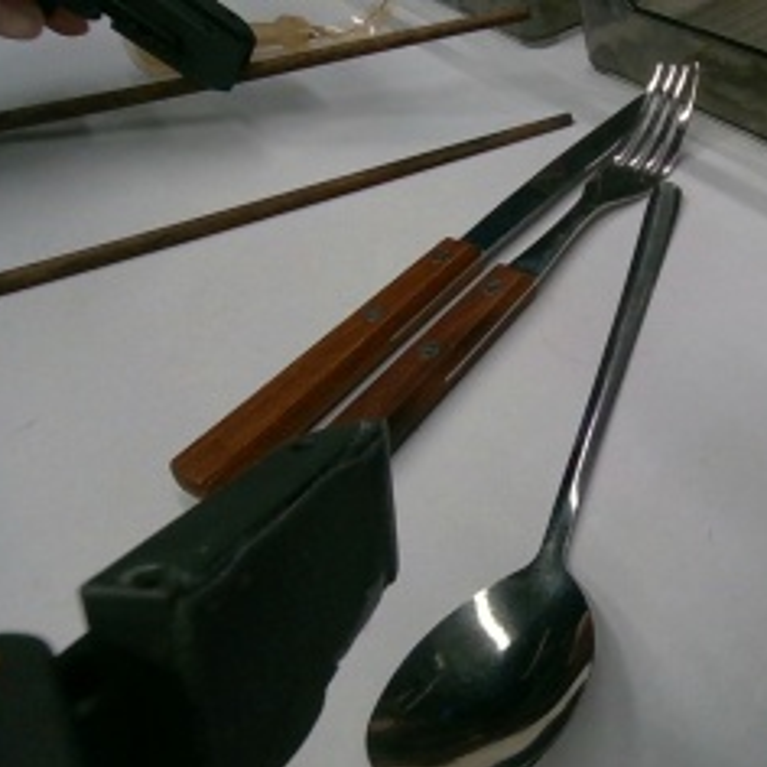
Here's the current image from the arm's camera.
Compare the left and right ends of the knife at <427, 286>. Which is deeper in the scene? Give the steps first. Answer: Ends: left <187, 489>; right <643, 105>
Axis, right to left (right, down, forward): x=-0.67, y=0.65, z=-0.35
Result: Right
